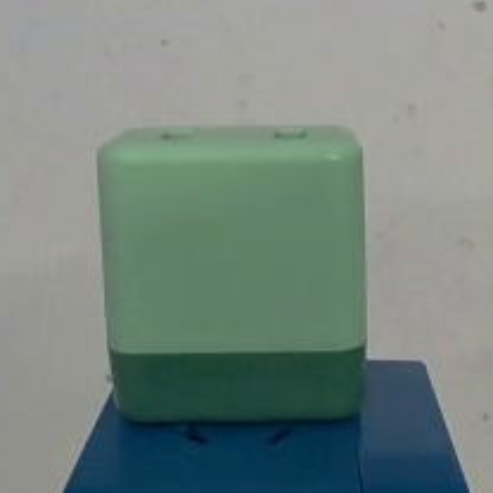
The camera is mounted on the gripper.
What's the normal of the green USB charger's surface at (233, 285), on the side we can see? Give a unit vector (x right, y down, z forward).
[-0.04, 0.20, -0.98]
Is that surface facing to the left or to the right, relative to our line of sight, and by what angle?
Left by 3 degrees.
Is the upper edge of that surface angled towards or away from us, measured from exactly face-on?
Towards.
